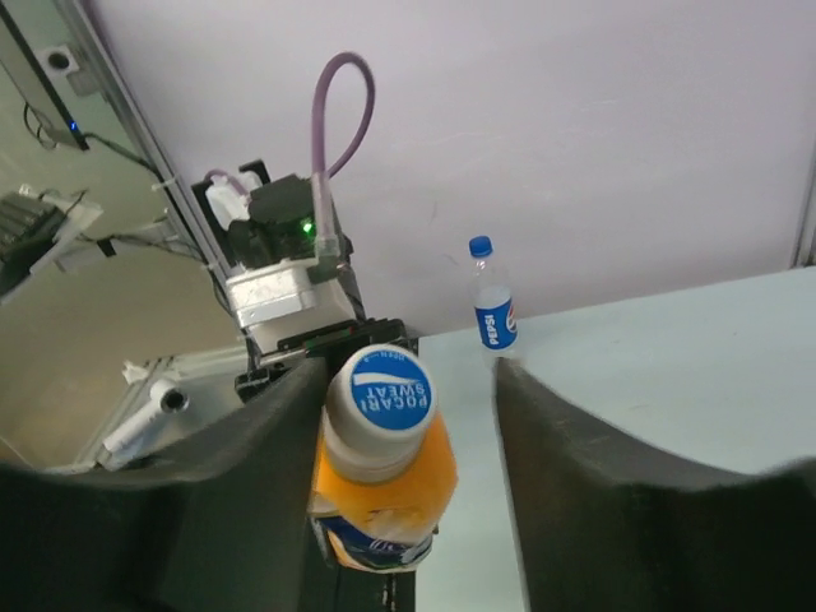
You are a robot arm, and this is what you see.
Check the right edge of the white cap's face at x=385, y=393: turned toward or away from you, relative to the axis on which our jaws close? away
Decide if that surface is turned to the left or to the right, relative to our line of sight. right
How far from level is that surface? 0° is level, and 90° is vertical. 42 degrees
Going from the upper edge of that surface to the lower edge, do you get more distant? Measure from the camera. no
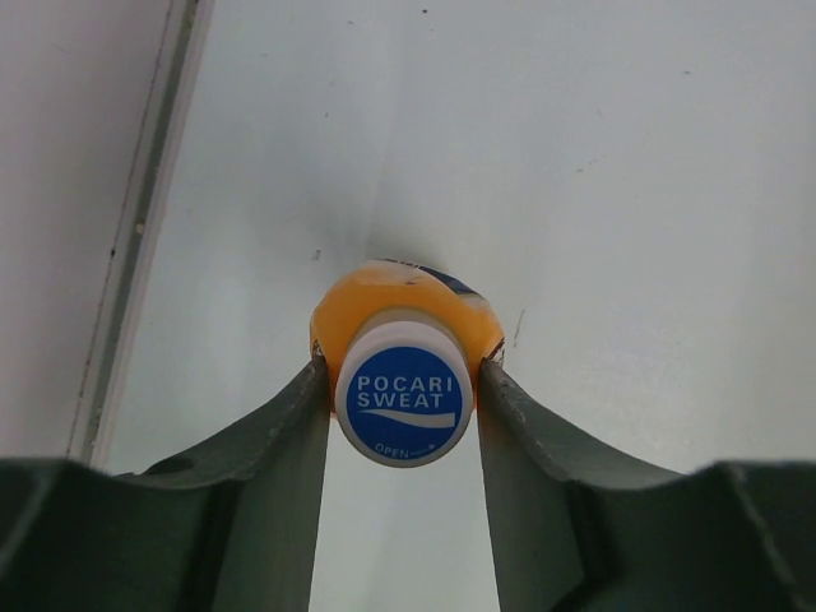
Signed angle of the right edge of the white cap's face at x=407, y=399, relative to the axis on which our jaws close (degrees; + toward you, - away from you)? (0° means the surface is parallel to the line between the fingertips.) 0
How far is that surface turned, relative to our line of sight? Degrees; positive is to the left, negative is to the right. 0
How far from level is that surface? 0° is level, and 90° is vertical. 7 degrees
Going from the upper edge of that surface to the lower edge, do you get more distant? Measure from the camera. yes
